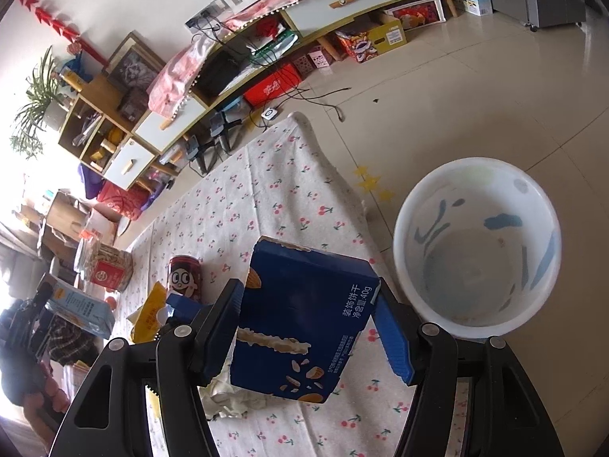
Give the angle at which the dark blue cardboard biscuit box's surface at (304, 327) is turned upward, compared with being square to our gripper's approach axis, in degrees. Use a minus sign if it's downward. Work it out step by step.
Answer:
Normal (right, down, forward): (-0.03, 0.01, -1.00)
Fingers: (0.01, -0.29, 0.96)
Result: 16
